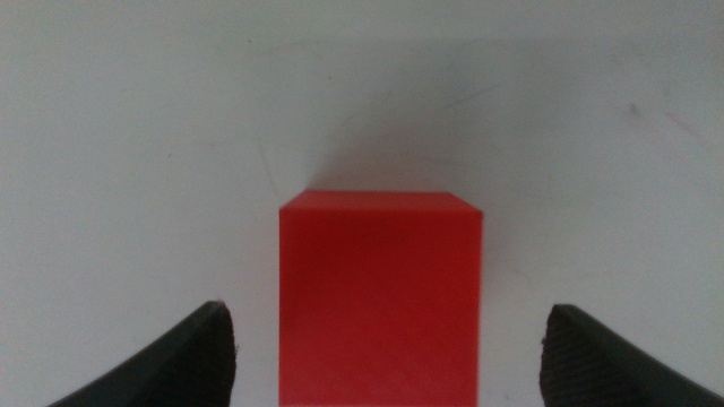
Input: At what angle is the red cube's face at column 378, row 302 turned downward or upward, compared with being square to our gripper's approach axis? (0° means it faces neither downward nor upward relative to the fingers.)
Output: Up by 16 deg
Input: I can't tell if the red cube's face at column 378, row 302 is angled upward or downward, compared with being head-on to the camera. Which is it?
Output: Down
